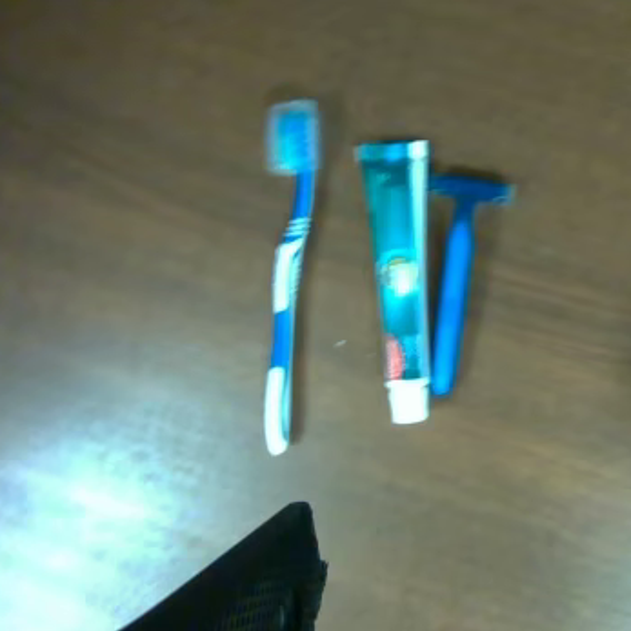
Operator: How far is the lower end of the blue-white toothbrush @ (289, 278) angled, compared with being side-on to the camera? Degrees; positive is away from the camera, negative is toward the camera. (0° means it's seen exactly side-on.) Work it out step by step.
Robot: Ends: lower (274, 453); upper (305, 99)
Axis, upper to lower (right, down, forward): x=-0.09, y=0.99, z=0.13
Result: 5
